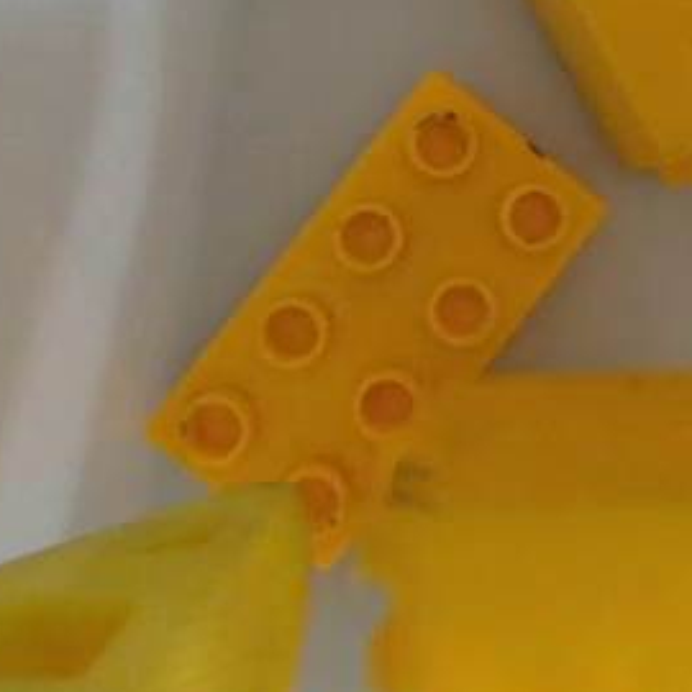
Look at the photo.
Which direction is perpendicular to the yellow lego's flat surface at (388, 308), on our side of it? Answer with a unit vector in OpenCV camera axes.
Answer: x=-0.08, y=0.18, z=-0.98
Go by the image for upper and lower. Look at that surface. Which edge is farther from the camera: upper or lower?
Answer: lower
